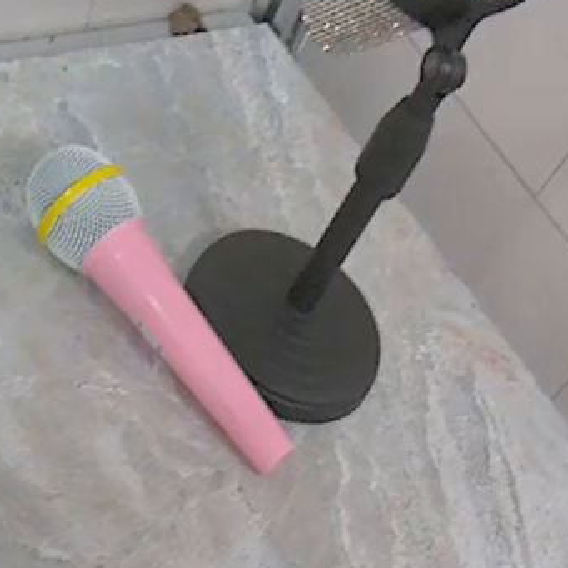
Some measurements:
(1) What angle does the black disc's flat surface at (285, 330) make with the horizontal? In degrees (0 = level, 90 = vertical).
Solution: 1°
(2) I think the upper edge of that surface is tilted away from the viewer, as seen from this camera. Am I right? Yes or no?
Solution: Yes
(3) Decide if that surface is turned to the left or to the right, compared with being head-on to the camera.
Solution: Right
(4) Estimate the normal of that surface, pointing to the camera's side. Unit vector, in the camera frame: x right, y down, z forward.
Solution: x=0.42, y=-0.61, z=-0.67
